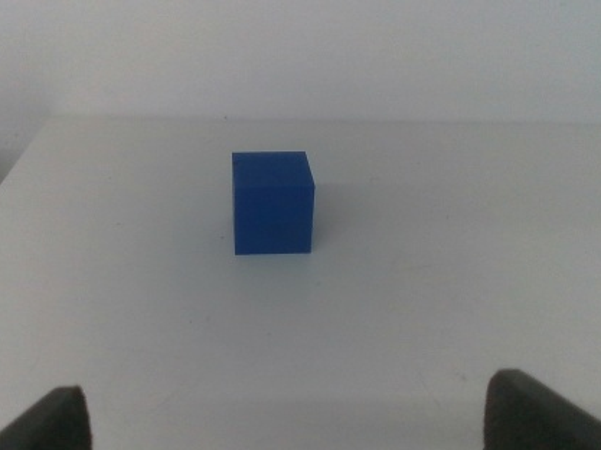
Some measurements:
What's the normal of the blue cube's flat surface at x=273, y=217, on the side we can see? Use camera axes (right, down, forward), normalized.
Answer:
[0.09, 0.58, -0.81]
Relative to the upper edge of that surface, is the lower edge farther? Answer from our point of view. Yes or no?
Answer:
yes
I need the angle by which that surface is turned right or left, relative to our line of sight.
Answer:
4° right
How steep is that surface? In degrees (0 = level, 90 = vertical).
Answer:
86°
